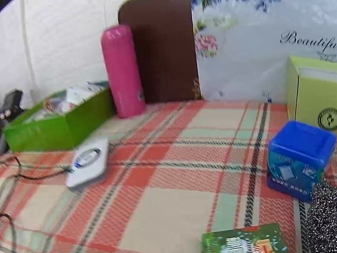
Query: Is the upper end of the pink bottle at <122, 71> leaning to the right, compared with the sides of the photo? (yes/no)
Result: No
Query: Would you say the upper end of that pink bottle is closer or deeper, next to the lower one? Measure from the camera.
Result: Closer
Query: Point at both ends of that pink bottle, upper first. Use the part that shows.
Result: <113, 26> and <134, 115>
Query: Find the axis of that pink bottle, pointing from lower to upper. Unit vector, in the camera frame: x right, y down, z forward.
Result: x=-0.22, y=-0.88, z=-0.42
